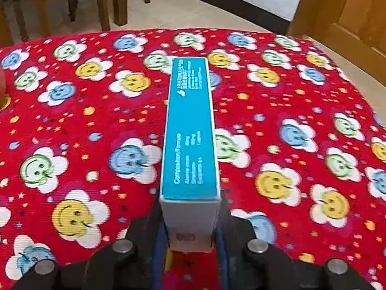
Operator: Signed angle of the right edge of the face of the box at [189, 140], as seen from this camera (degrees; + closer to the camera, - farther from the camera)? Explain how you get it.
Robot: Normal (right, down, forward): x=-0.04, y=-0.64, z=-0.77
Result: 4
